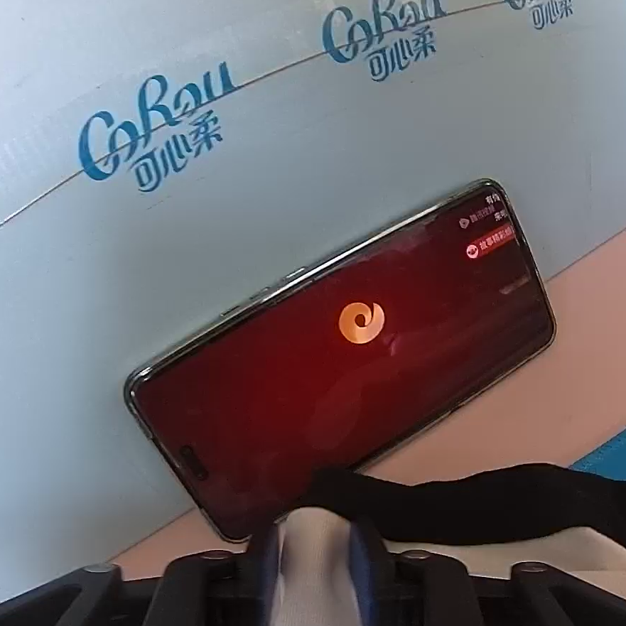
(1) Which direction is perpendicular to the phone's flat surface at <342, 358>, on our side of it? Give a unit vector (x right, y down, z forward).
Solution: x=0.24, y=0.06, z=-0.97
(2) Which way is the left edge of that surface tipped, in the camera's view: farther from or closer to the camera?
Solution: Closer
